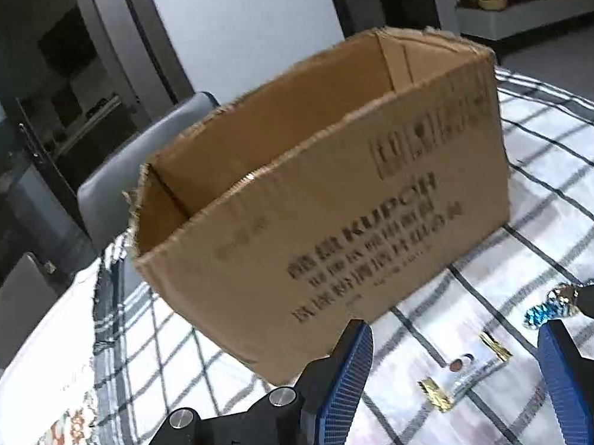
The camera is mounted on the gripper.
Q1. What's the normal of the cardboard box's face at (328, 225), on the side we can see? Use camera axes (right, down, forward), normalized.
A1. [0.31, 0.51, -0.80]

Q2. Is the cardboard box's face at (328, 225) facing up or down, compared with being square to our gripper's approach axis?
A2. down

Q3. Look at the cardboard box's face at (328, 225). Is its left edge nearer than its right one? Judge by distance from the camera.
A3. yes

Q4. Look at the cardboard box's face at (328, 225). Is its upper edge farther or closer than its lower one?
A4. closer

